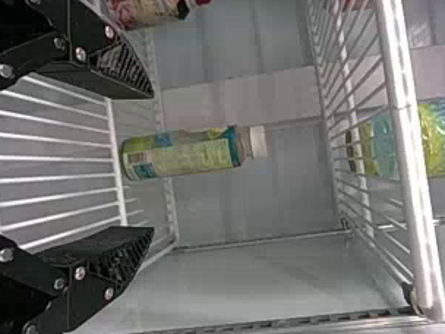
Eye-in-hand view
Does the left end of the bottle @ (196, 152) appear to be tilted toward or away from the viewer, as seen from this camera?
away

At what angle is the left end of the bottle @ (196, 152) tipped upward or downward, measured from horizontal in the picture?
down by 7 deg

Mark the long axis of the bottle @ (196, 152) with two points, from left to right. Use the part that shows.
(121, 161) and (266, 143)

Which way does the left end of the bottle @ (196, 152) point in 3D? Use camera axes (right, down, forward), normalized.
[-0.98, 0.12, 0.17]

